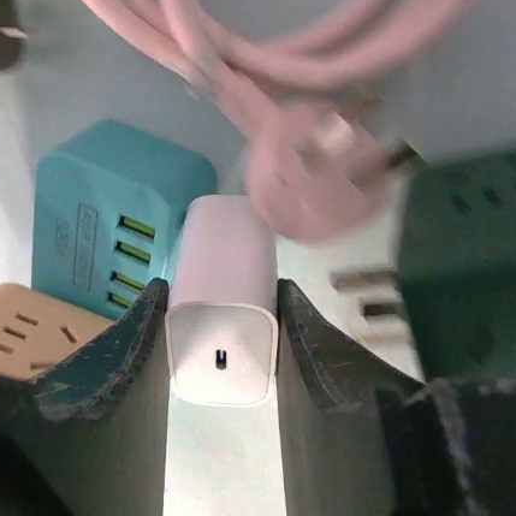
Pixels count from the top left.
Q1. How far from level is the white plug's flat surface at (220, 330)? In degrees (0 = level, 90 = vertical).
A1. 19°.

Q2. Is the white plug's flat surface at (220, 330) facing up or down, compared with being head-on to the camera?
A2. Down.

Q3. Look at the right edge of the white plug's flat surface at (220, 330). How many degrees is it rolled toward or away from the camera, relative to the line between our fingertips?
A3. Toward the camera by 3°.

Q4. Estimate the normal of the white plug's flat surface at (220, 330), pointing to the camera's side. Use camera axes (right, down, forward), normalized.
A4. x=-0.01, y=0.63, z=-0.78

